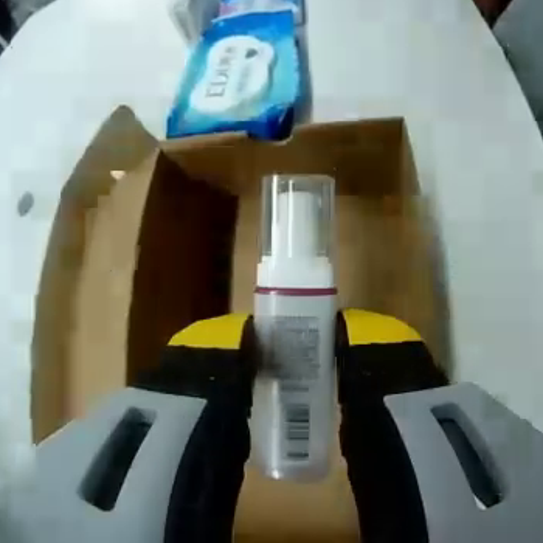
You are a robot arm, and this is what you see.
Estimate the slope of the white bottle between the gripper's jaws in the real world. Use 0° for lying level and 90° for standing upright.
5 degrees.
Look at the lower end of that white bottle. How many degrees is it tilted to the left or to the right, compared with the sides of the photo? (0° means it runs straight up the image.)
1 degree left.
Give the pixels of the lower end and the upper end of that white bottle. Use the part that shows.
(293, 480) and (297, 175)
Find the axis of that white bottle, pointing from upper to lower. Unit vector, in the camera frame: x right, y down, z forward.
x=-0.03, y=0.99, z=-0.11
